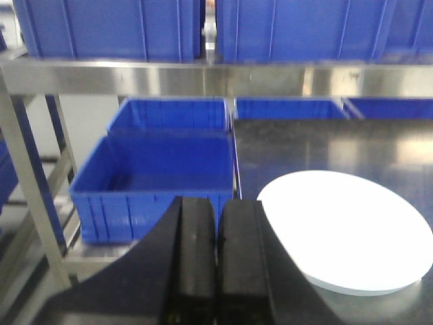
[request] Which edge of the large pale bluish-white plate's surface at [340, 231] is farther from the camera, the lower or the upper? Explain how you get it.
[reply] Normal (right, down, forward): [0.00, -0.85, -0.53]
Result: upper
